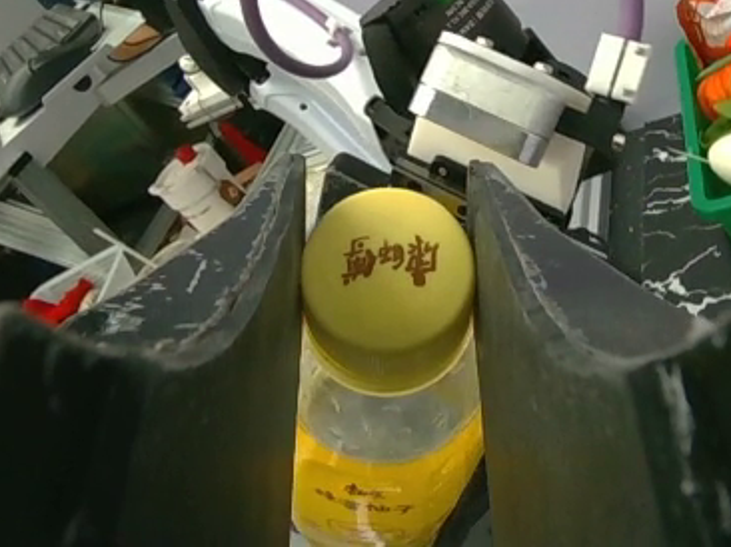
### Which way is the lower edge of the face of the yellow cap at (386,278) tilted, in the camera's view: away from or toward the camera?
toward the camera

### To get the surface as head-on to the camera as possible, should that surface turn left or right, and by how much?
0°

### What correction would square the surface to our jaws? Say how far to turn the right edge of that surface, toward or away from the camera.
turn it toward the camera by 1°

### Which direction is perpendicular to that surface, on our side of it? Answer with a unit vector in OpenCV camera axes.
[-0.03, -0.25, -0.97]

